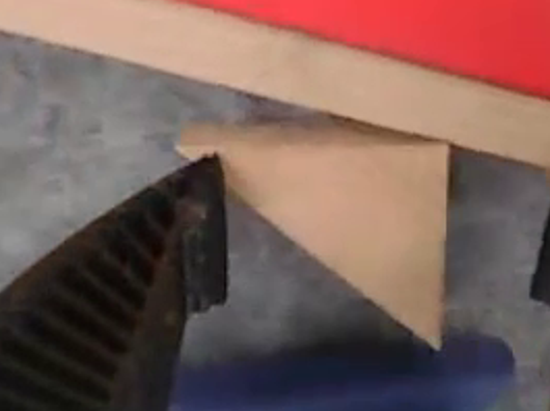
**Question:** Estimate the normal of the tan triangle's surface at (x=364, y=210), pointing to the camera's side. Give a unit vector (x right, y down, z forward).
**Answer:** x=-0.10, y=0.52, z=-0.85

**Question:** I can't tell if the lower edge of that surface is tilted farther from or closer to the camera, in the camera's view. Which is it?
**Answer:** Farther from the camera.

